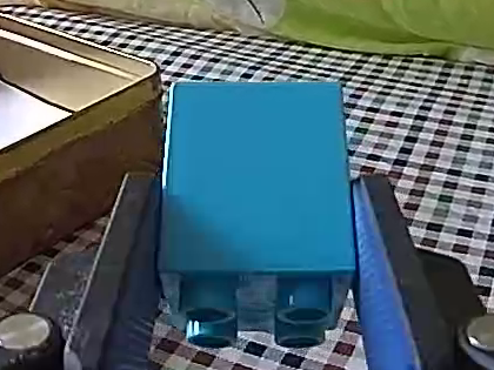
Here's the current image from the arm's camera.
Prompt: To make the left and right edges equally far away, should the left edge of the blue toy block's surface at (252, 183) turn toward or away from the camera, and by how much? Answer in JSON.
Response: {"turn": "toward", "degrees": 2}

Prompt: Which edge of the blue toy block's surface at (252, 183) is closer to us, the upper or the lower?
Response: lower

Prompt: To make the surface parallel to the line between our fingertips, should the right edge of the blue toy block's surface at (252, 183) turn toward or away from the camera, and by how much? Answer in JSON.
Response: {"turn": "away", "degrees": 2}

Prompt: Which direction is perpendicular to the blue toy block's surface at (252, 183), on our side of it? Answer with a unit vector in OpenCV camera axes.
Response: (-0.03, -0.50, -0.87)

